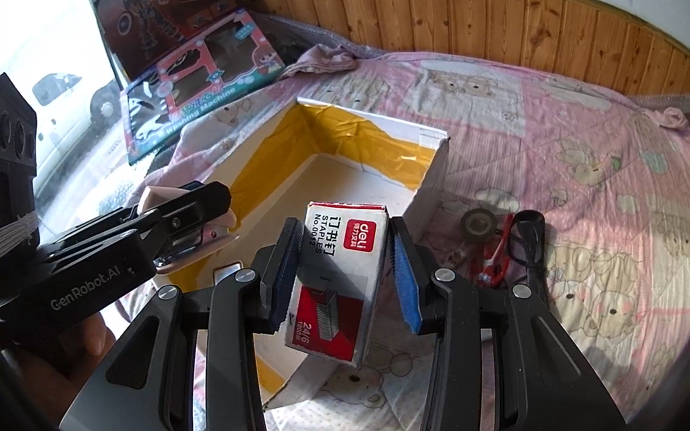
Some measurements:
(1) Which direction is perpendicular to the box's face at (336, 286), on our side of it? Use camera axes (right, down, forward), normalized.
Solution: x=-0.25, y=-0.22, z=-0.94
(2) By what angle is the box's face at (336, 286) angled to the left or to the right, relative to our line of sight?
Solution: To the left by 16 degrees
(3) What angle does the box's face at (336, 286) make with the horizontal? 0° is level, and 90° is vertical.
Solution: 19 degrees
